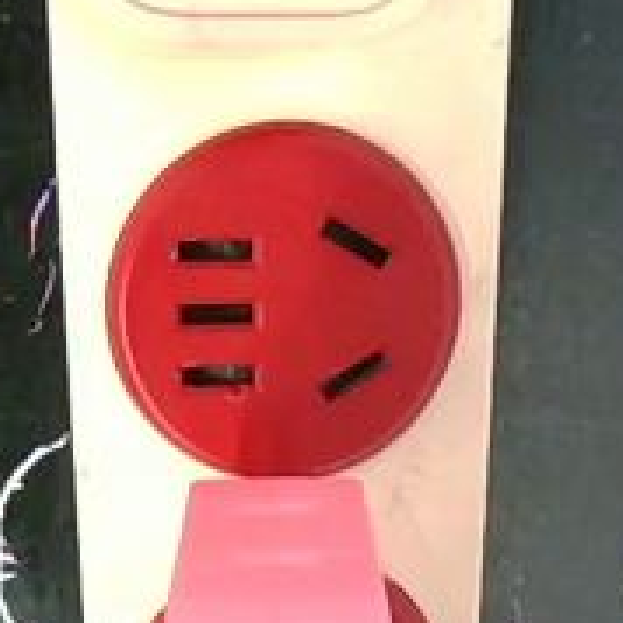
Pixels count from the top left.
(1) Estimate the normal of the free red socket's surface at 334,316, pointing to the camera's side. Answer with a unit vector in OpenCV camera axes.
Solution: [0.14, 0.20, -0.97]
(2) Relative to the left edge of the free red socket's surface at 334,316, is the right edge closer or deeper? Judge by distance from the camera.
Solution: Deeper
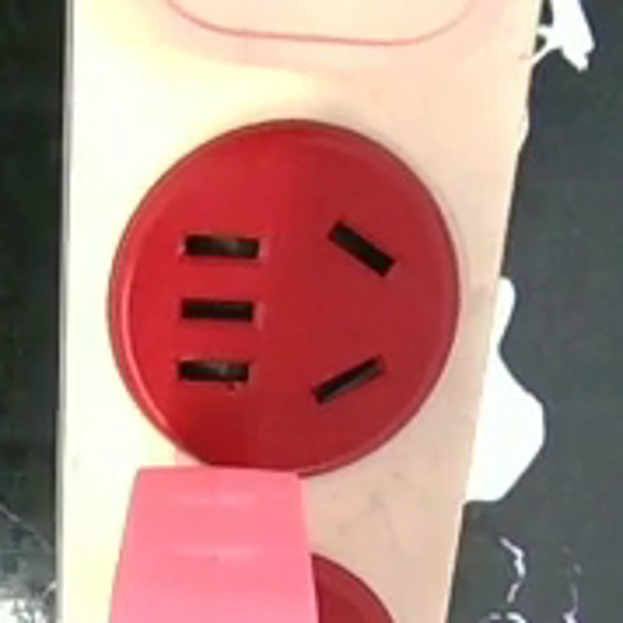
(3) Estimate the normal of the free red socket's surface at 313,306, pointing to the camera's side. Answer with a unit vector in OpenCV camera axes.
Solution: [0.15, 0.26, -0.96]
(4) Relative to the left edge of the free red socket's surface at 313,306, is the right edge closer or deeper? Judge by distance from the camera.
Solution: Deeper
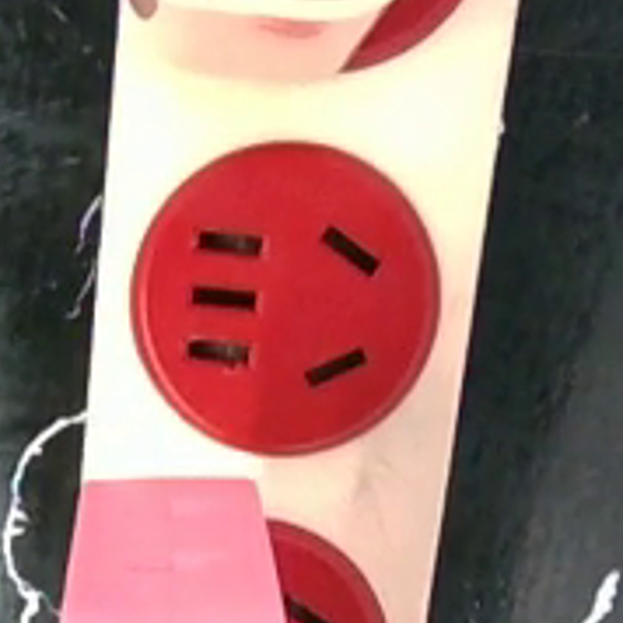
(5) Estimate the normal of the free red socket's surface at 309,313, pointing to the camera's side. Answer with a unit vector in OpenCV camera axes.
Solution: [0.05, 0.05, -1.00]
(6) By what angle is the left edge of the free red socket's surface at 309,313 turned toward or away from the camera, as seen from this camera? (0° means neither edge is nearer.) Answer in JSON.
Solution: {"direction": "toward", "degrees": 3}
